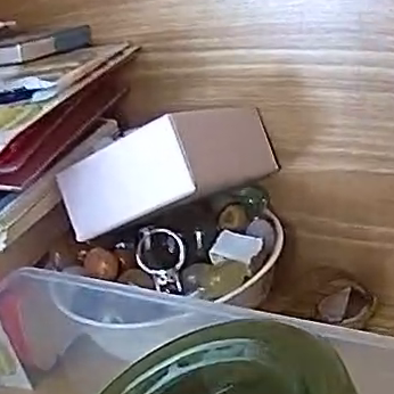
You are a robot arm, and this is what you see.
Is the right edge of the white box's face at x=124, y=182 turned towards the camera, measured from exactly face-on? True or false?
True
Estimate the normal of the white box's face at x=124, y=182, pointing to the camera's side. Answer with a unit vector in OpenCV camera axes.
[-0.54, 0.22, -0.81]
